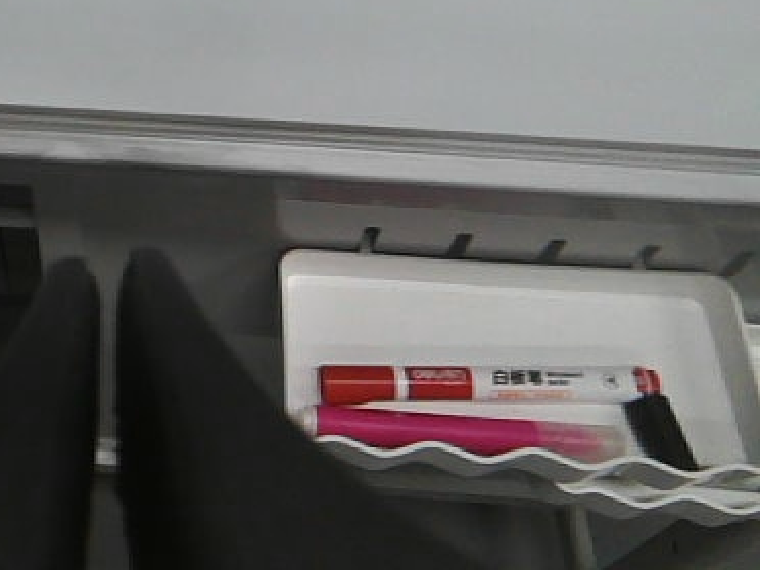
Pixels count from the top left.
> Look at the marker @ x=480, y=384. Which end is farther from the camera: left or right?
Right
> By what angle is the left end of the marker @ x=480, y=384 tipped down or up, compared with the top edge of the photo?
0 degrees
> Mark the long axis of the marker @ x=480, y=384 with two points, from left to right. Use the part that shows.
x=318, y=383 and x=660, y=383
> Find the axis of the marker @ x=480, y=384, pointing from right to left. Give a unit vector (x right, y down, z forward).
(-0.97, 0.03, -0.24)
